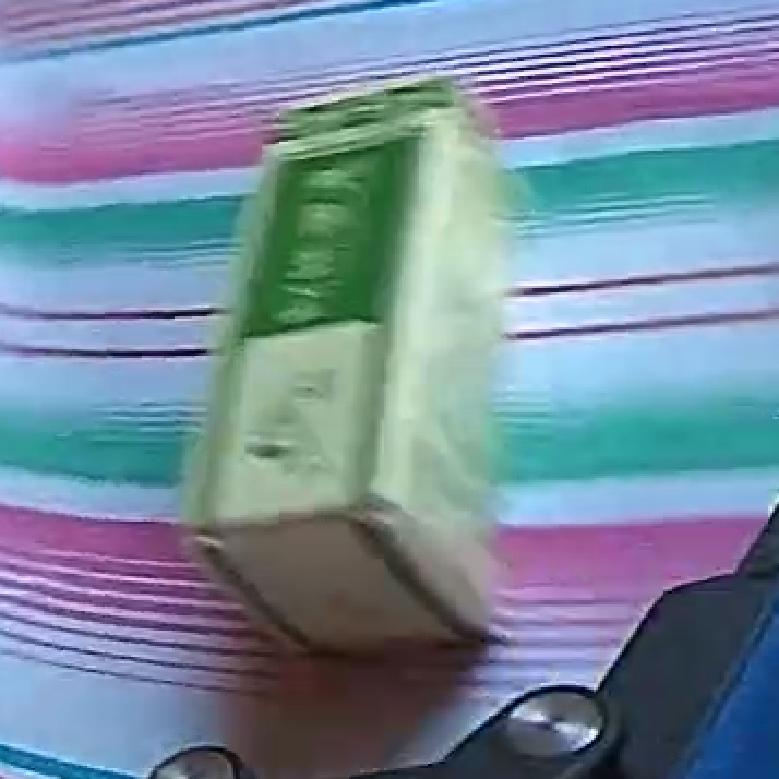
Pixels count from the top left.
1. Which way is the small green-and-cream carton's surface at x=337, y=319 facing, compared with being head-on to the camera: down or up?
up
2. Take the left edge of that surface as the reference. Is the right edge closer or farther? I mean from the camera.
closer
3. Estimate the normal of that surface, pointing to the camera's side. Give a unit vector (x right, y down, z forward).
(-0.45, -0.56, -0.69)
